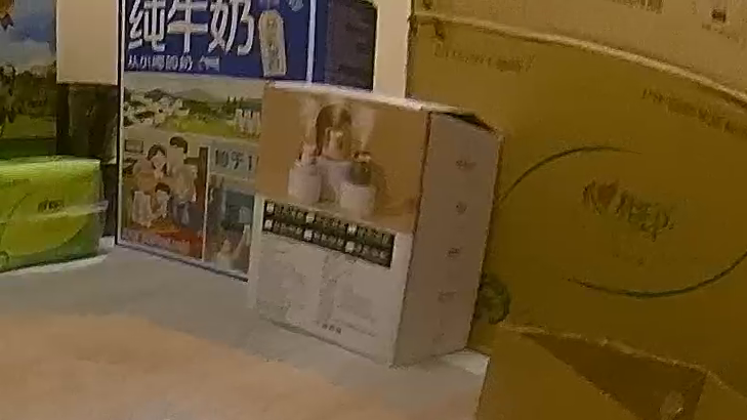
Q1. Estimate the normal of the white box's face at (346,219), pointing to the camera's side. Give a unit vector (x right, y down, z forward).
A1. [-0.49, 0.00, -0.87]

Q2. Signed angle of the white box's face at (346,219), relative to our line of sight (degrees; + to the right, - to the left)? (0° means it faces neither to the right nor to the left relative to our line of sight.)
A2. -31

